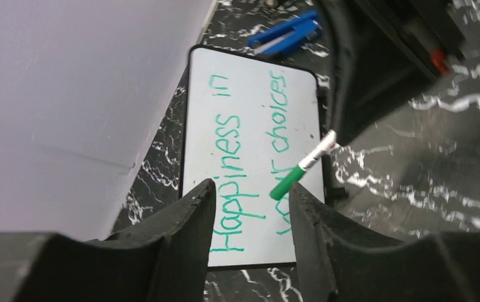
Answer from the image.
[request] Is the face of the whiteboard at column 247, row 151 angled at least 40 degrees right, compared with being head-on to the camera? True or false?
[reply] false
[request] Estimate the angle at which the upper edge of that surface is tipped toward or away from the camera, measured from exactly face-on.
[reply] away from the camera by 15 degrees
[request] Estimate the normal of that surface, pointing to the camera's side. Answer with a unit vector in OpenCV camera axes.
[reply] (0.31, -0.25, -0.92)
